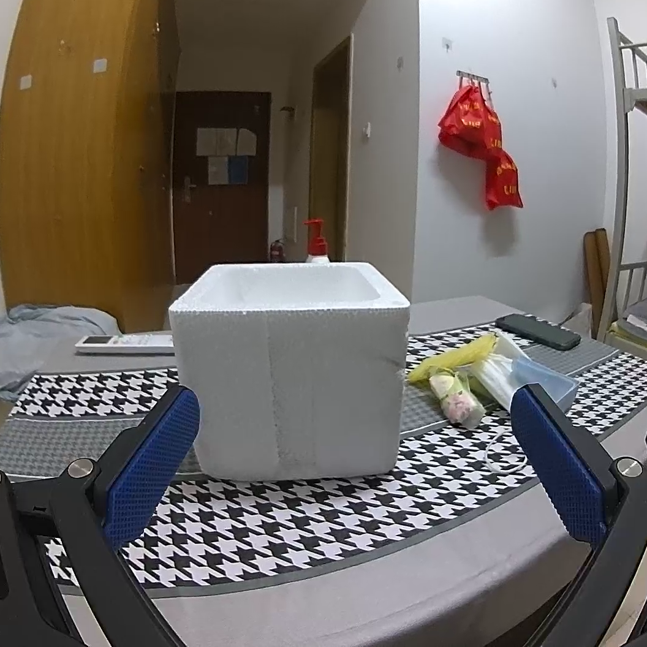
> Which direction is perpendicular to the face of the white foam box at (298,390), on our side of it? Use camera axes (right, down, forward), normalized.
(0.07, 0.33, -0.94)
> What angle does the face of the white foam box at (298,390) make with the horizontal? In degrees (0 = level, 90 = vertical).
89°
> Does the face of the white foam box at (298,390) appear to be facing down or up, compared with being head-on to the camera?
down
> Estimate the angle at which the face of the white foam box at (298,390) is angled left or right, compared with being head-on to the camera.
right by 1°
